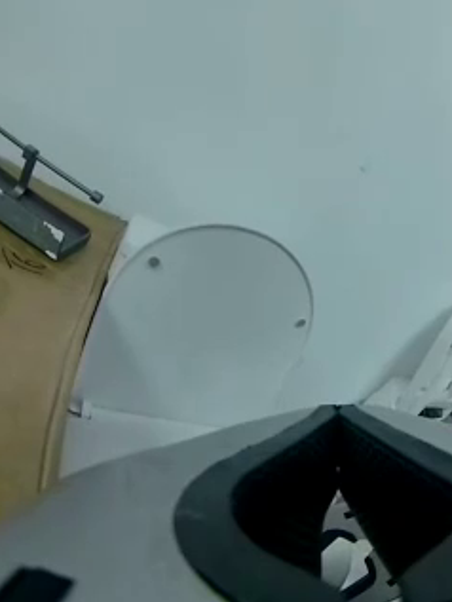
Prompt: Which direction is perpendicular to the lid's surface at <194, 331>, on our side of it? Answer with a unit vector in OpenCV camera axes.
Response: x=0.20, y=0.48, z=-0.86

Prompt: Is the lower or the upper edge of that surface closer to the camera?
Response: upper

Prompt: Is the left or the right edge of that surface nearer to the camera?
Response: left

